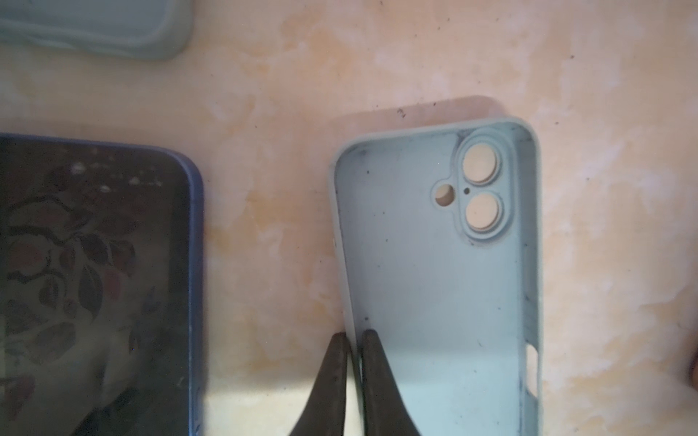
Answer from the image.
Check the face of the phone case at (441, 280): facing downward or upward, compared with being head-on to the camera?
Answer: Downward
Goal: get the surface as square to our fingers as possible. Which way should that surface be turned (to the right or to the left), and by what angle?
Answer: Turn it 5 deg to the left
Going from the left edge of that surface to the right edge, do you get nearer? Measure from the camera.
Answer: Nope
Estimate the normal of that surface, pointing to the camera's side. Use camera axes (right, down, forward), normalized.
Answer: [0.07, 0.16, -0.98]
